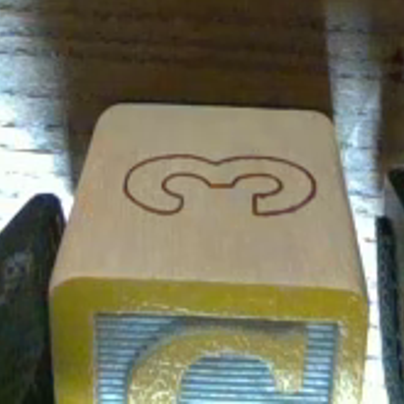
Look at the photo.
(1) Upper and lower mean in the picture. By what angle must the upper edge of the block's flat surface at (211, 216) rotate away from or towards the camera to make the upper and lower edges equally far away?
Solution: turn it 48° towards the camera
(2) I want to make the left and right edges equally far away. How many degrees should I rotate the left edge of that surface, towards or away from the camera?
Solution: turn it 2° away from the camera
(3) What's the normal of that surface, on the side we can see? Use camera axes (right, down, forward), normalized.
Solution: [0.01, -0.76, -0.65]
